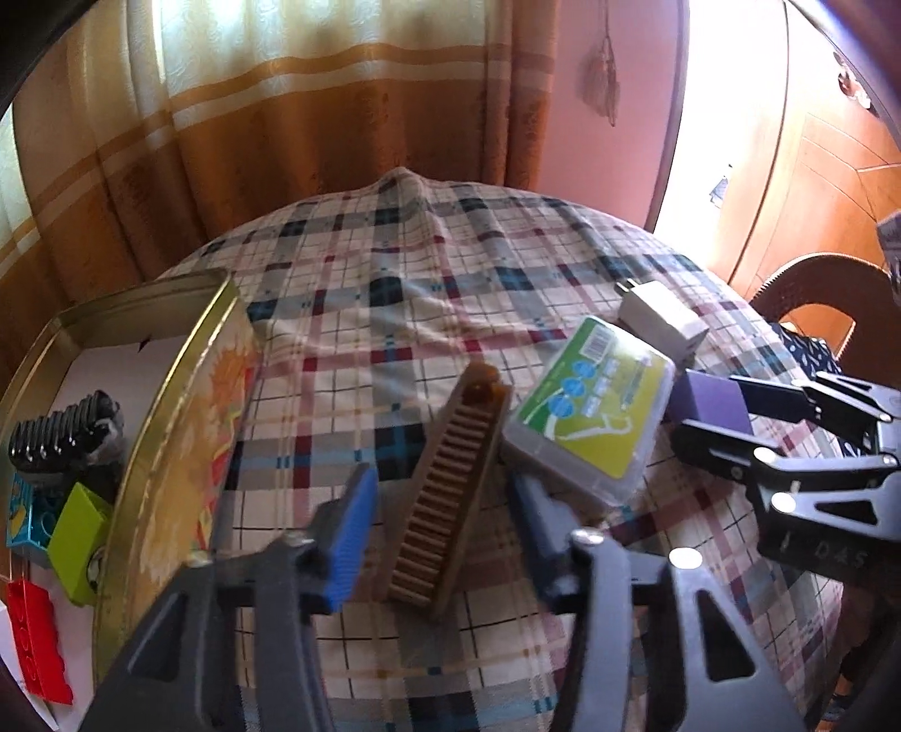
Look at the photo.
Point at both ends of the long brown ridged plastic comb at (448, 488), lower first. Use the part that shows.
(405, 609) and (488, 364)
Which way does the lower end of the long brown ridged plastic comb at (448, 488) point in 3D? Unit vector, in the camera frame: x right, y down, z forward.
[-0.29, 0.72, -0.63]
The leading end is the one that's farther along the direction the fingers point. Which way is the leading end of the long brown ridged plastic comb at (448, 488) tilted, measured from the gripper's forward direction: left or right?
right
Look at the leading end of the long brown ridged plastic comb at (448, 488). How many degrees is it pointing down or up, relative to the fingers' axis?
38° up
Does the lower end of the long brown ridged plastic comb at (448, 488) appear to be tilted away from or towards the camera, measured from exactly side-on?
towards
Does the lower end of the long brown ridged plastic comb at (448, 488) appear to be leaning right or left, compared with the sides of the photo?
left
